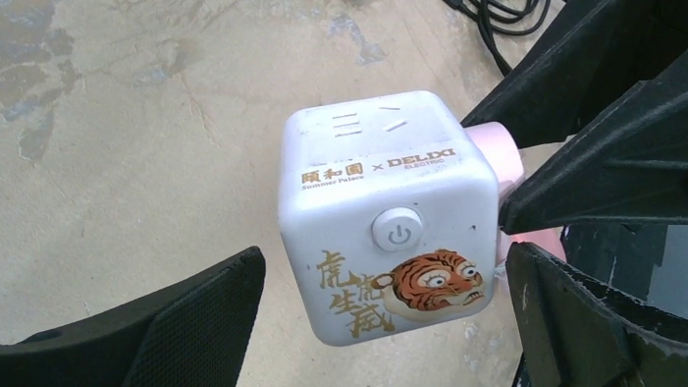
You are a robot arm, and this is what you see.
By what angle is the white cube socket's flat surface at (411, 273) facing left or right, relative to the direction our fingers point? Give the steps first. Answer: Normal (right, down, forward): (0.09, 0.50, -0.86)
Fingers: (0.11, -0.76, 0.64)
Result: 14 degrees right
